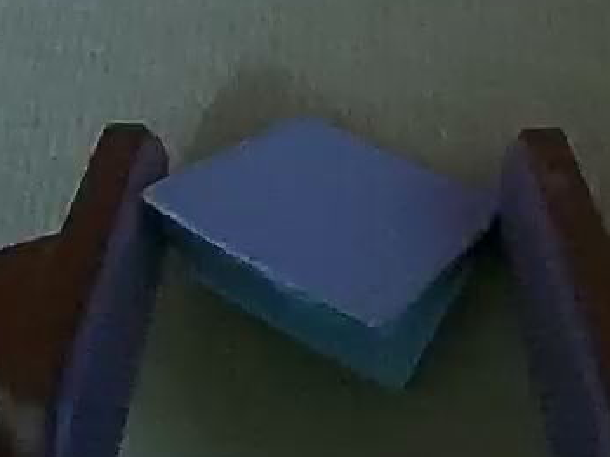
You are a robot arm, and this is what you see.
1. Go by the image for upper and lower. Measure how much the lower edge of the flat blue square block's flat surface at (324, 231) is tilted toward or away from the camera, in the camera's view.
Toward the camera by 45 degrees
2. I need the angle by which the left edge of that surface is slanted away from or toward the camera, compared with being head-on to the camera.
Toward the camera by 8 degrees
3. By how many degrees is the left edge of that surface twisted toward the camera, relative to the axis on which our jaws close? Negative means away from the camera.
5
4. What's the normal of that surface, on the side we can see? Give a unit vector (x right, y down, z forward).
[0.08, -0.70, -0.71]
